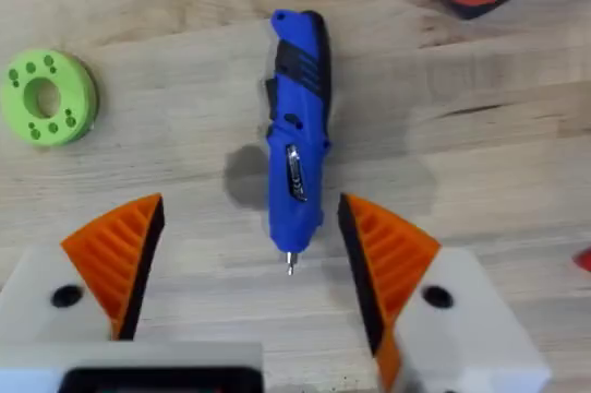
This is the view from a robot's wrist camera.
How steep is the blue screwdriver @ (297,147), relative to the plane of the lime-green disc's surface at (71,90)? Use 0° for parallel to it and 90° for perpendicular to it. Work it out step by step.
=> Ends: upper (302,9); lower (292,274)
Axis, lower to upper (right, down, forward): x=0.04, y=-0.99, z=-0.13
Other normal: x=-0.01, y=0.18, z=-0.98
Result: 3 degrees
